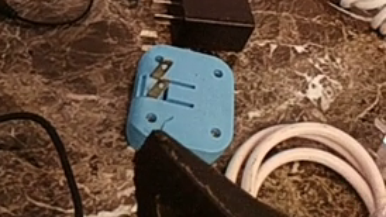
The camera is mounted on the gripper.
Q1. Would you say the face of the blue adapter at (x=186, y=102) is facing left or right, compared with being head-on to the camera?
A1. right

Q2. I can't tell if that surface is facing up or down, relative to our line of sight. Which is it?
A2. up

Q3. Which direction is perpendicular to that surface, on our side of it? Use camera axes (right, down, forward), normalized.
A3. [0.35, -0.55, -0.76]

